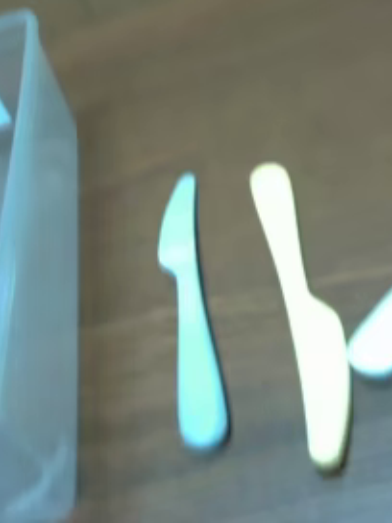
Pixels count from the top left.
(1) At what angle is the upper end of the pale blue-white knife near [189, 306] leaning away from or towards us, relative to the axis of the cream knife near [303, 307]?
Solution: 0°
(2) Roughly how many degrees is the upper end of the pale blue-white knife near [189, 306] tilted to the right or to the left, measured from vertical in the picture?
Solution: 8° left
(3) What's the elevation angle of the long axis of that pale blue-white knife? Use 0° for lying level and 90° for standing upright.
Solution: 0°
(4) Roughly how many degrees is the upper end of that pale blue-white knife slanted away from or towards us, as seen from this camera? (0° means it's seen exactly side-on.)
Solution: 40° away
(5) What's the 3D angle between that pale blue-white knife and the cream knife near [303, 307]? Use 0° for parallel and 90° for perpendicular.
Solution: 1°
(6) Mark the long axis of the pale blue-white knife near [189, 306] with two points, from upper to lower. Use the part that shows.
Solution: [171, 175] and [208, 449]
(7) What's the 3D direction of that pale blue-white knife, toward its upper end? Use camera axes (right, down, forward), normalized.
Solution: [-0.11, -0.73, 0.67]
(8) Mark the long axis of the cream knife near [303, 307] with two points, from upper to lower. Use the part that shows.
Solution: [262, 164] and [349, 467]
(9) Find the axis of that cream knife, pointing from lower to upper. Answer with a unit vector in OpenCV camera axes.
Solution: [-0.09, -0.73, 0.67]
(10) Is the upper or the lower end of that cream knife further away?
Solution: Upper
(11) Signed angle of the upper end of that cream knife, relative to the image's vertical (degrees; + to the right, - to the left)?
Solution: -16
